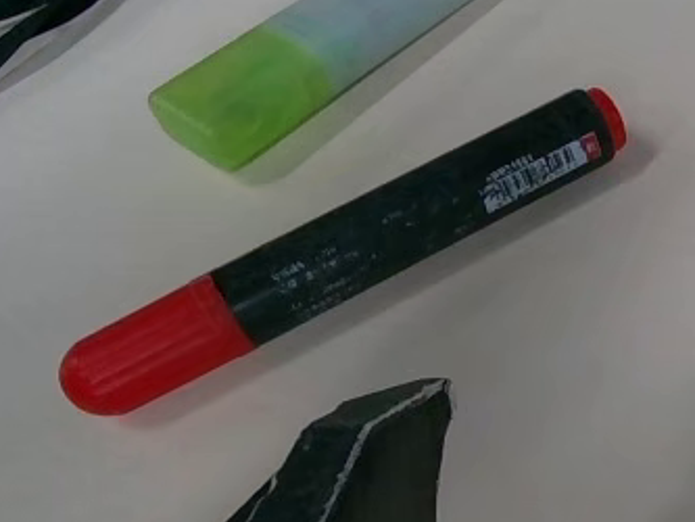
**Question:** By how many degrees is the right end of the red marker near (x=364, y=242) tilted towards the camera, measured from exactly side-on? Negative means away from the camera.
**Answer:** -4

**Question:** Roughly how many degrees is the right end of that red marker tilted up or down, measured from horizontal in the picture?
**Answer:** Up by 28°.

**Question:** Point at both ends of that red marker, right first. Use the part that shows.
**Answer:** (x=619, y=110) and (x=67, y=398)

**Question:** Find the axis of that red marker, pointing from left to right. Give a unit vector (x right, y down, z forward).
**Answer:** [0.87, -0.49, 0.04]

